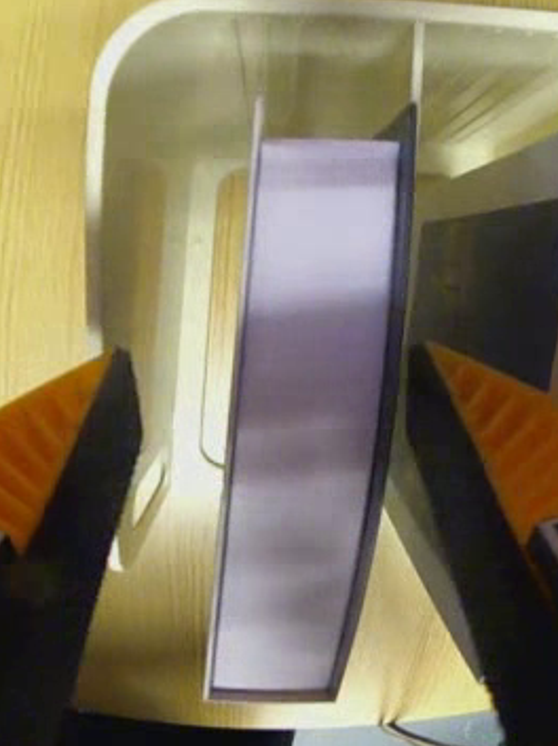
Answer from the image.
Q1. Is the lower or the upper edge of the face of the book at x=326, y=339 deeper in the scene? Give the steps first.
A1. Normal (right, down, forward): (0.08, 0.24, -0.97)
Result: Lower.

